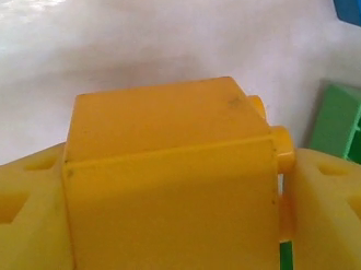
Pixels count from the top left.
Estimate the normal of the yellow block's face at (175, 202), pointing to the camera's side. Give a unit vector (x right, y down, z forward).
(0.10, 0.45, -0.89)
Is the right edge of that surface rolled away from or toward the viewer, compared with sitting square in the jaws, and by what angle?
7 deg away
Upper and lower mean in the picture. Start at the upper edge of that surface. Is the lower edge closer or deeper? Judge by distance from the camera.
deeper
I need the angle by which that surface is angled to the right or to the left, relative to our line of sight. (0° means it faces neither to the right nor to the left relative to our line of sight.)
6 deg right
